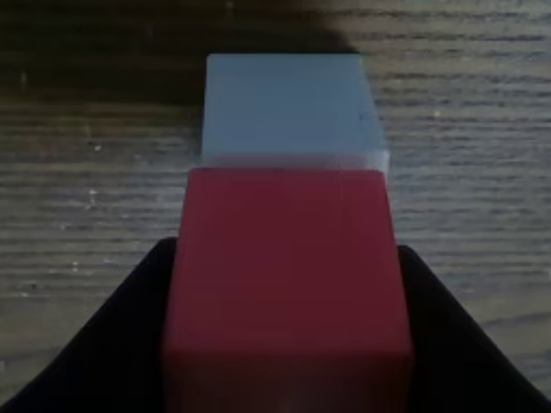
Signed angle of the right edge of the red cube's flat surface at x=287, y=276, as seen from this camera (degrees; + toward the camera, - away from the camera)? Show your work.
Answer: Normal (right, down, forward): (0.02, -0.68, -0.73)
Result: -2
